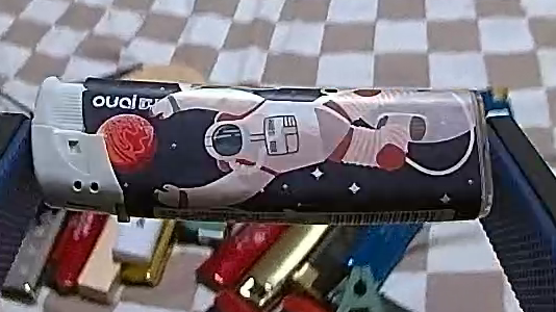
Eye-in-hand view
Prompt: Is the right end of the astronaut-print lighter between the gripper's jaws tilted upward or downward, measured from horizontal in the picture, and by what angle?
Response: down by 2 degrees

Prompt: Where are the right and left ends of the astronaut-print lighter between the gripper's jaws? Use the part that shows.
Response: column 491, row 156 and column 31, row 139

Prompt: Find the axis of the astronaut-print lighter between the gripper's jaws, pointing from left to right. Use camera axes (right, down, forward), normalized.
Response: [1.00, 0.03, 0.01]

